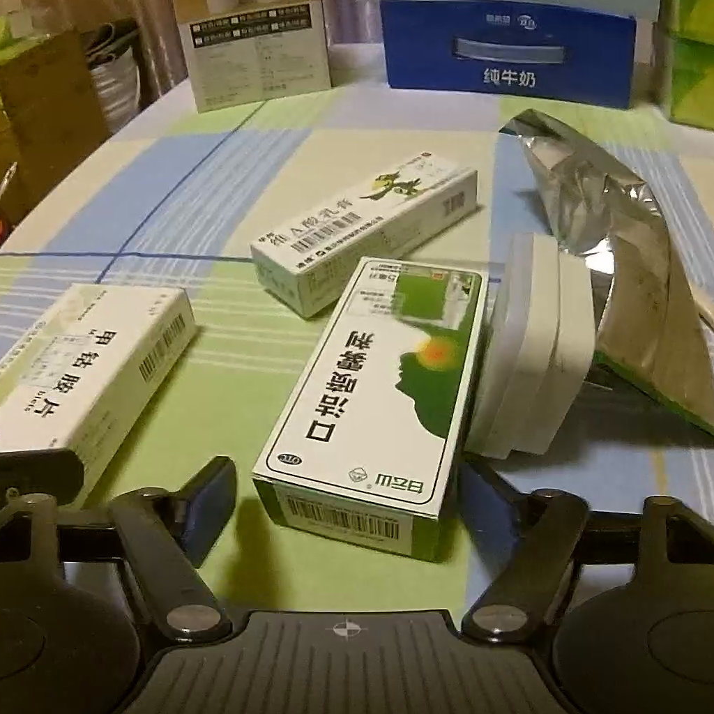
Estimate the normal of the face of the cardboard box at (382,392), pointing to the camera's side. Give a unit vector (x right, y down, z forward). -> [-0.07, -0.71, -0.70]
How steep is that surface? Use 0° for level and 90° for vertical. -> 3 deg
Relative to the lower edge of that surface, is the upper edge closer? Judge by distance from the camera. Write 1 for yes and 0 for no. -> 0
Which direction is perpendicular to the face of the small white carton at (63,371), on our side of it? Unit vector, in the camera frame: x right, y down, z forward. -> [-0.02, -0.73, -0.68]
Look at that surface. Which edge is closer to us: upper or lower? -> the lower edge
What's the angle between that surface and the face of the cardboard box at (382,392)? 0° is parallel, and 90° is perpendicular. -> 3 deg
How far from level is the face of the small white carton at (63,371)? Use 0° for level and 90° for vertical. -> 6 deg
